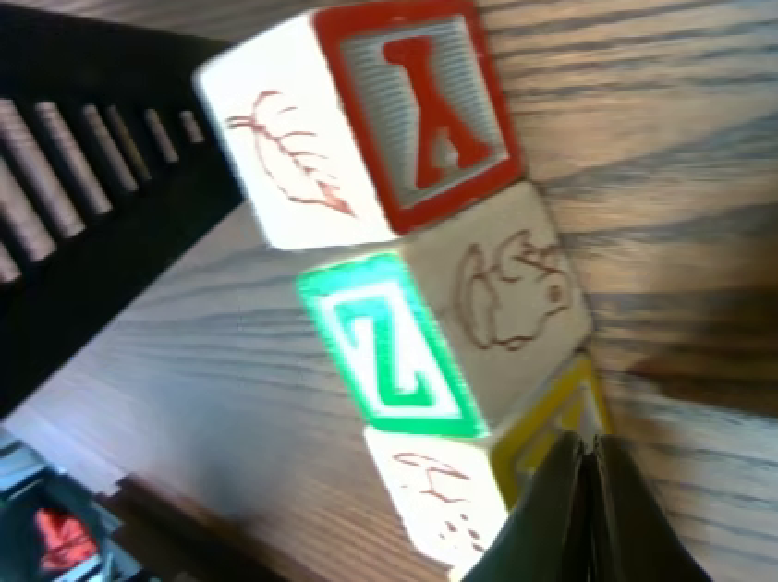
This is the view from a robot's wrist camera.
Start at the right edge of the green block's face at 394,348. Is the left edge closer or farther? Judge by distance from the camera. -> farther
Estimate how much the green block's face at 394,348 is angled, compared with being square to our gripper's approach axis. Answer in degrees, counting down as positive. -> 3
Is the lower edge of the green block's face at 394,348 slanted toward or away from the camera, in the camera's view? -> away
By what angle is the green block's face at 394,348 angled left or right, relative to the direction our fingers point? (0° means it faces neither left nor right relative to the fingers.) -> 29° left
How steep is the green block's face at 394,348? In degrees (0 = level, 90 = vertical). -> 1°
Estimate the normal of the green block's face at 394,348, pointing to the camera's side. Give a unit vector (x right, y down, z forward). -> x=-0.70, y=0.45, z=-0.55
